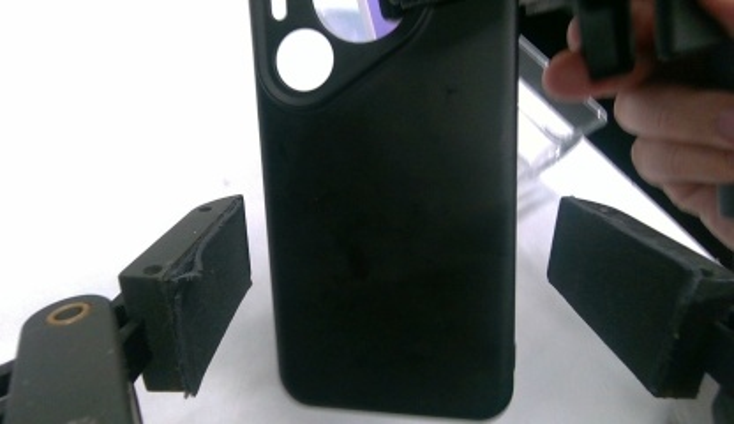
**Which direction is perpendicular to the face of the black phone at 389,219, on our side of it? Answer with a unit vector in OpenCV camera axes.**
x=-0.15, y=0.14, z=-0.98

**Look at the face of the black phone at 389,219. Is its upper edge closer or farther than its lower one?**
Closer.

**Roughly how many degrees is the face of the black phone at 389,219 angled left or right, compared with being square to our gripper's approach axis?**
10 degrees left.

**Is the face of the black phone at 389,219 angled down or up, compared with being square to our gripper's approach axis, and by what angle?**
9 degrees up.

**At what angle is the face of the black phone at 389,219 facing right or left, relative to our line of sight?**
5 degrees left.

